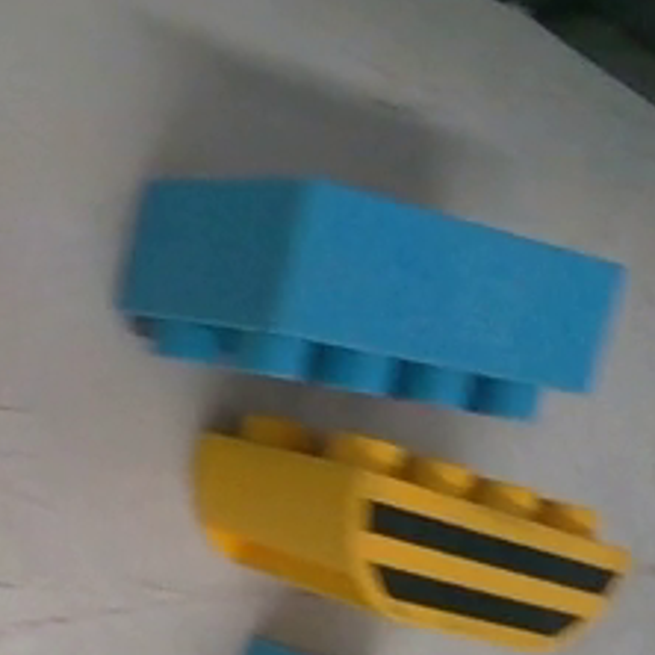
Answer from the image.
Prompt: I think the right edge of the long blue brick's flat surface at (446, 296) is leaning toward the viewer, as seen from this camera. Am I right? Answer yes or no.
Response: no

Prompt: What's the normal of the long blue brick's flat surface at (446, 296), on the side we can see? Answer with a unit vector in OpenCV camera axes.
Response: [0.74, 0.11, -0.67]

